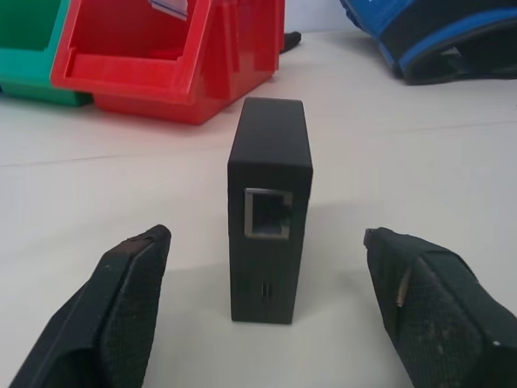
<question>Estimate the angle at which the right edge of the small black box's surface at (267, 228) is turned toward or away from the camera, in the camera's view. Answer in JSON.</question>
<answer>{"direction": "toward", "degrees": 3}</answer>
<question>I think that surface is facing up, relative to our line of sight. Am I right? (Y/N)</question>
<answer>N</answer>
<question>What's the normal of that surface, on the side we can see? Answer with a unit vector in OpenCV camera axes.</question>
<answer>[-0.06, 0.47, -0.88]</answer>
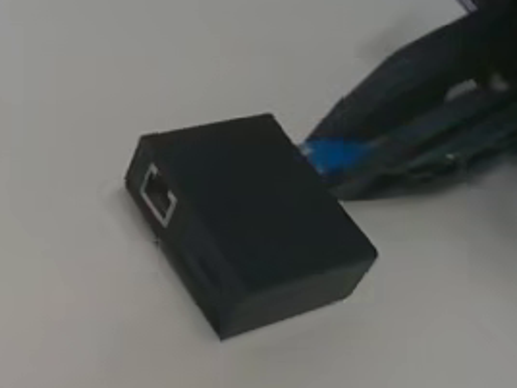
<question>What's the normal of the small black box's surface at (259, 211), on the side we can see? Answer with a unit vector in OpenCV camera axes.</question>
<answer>[0.31, -0.70, -0.64]</answer>
